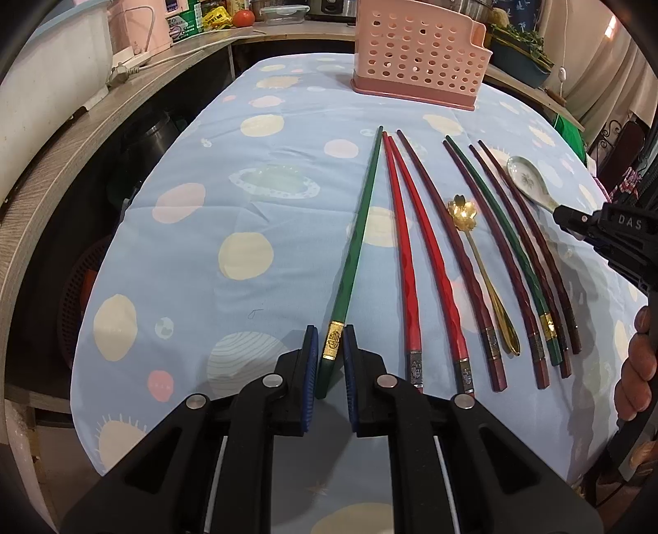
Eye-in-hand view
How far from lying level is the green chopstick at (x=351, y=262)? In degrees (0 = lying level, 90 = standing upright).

0 degrees

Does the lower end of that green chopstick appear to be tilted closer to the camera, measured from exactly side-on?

Yes

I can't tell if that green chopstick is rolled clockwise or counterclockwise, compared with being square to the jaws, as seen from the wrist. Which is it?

CW

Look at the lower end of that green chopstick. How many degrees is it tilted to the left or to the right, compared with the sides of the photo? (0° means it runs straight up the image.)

13 degrees left

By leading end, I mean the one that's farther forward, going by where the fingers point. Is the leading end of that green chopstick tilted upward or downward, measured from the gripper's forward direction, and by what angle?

46 degrees up

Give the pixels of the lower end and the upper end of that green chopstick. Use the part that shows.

(x=317, y=398) and (x=380, y=126)

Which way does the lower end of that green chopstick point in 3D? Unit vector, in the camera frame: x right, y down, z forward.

(-0.24, 0.85, -0.47)

